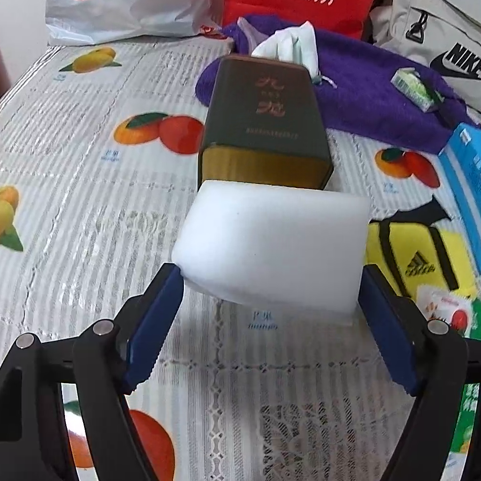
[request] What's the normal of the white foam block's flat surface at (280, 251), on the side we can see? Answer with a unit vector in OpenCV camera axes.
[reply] (-0.23, -0.30, -0.92)
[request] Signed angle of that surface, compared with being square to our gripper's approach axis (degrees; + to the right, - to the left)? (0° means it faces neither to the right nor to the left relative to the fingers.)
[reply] -12
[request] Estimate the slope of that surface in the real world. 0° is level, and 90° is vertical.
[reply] 23°
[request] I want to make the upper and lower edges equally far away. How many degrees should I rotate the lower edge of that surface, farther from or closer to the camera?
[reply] turn it farther from the camera by 15°
